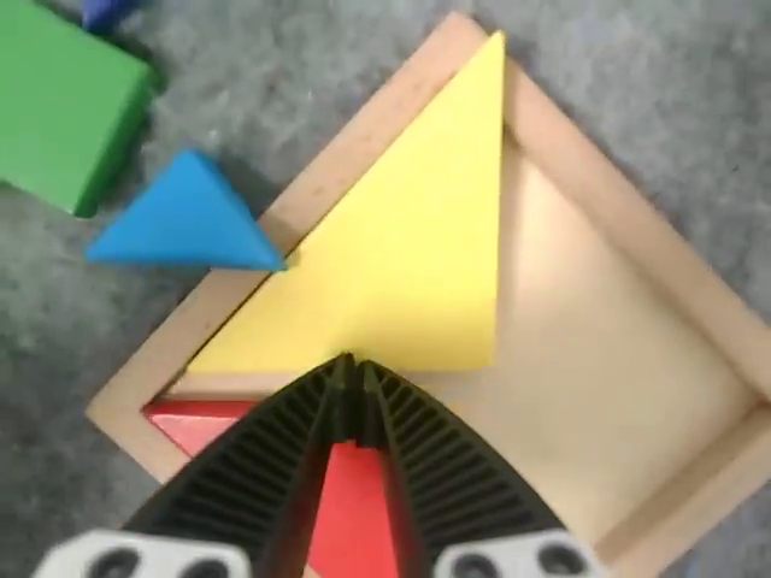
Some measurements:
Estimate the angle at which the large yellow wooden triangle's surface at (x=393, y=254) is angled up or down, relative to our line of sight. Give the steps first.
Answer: Normal (right, down, forward): x=-0.05, y=0.17, z=-0.98
Result: down by 6°
